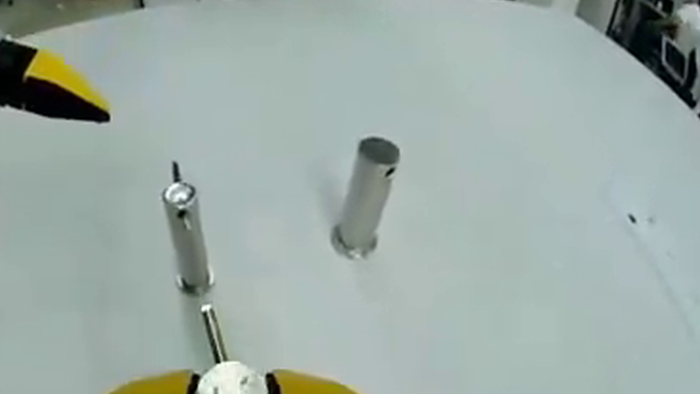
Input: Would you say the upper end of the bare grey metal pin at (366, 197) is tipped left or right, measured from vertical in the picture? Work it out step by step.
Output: Ends: upper (383, 138); lower (347, 256)
Result: right
